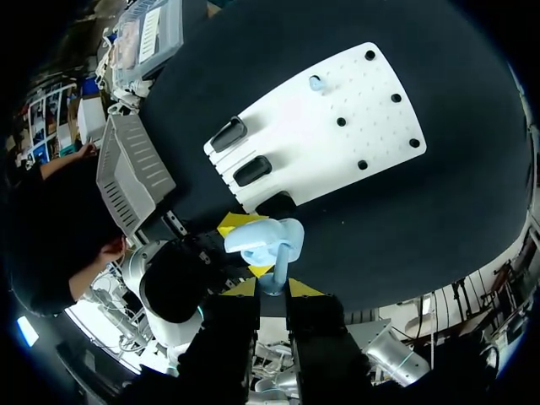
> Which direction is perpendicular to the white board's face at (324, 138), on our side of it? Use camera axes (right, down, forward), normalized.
x=-0.33, y=0.47, z=-0.82
